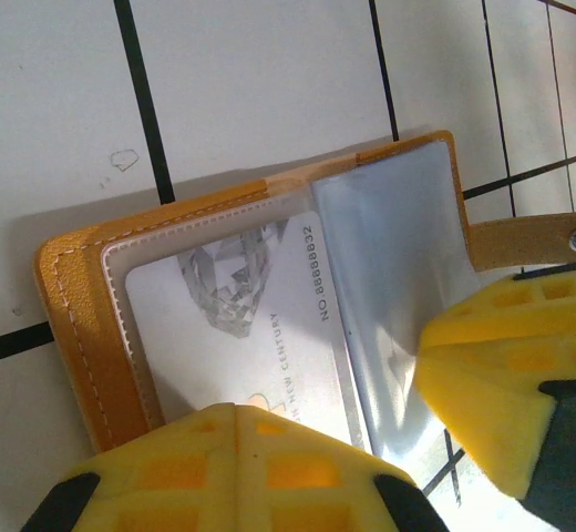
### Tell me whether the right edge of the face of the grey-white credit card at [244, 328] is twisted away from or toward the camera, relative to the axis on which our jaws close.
away

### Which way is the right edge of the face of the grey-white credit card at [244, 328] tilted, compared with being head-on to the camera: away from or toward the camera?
away

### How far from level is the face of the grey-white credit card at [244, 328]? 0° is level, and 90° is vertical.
5 deg

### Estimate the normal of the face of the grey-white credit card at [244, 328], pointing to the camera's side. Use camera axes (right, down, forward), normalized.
[0.66, 0.01, -0.75]

